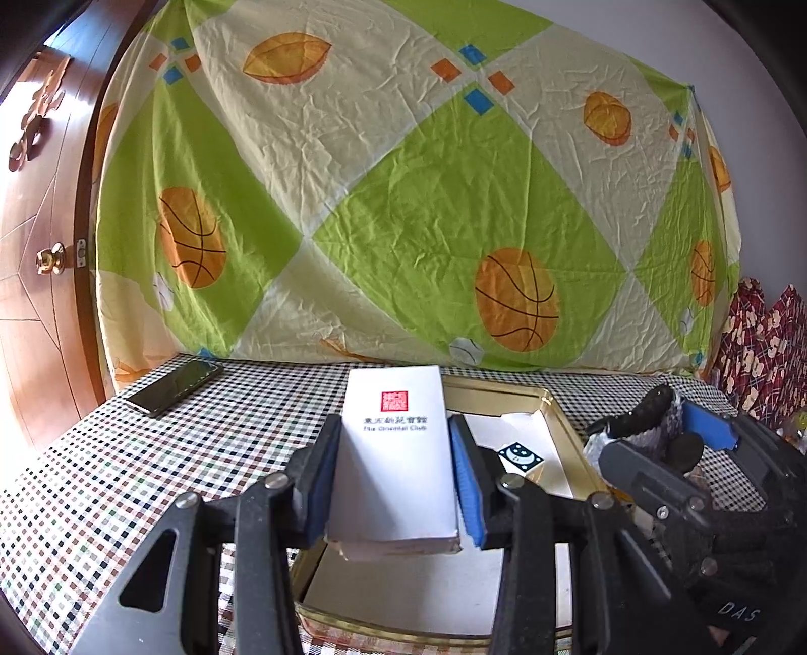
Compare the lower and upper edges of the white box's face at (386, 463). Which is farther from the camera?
the upper edge
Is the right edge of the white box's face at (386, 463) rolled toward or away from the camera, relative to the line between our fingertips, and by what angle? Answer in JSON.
{"direction": "toward", "degrees": 3}
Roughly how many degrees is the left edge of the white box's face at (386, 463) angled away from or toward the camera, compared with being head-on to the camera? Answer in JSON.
{"direction": "away", "degrees": 3}
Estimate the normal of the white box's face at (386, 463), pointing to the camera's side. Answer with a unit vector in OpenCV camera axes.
(-0.01, -0.80, -0.60)
